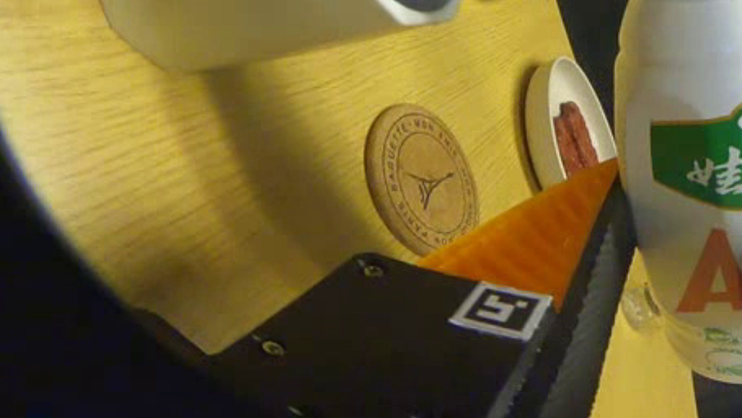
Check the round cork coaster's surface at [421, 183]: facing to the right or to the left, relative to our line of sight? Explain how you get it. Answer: Normal (right, down, forward): (0.72, -0.13, -0.68)
Result: to the right
